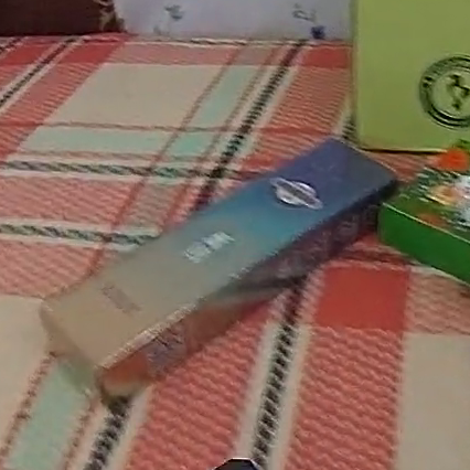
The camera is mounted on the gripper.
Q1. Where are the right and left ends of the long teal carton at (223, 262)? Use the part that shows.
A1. (386, 157) and (66, 372)

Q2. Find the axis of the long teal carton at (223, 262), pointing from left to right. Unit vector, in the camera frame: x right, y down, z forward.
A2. [0.74, -0.47, 0.48]

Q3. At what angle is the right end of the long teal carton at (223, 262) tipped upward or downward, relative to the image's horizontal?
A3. up by 34 degrees

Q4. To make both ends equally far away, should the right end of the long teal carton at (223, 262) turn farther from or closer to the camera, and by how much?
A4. turn it closer to the camera by 29 degrees

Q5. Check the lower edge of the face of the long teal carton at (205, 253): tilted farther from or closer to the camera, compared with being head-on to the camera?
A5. closer

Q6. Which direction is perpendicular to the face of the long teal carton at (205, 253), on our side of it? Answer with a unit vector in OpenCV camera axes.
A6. [-0.07, -0.77, -0.63]

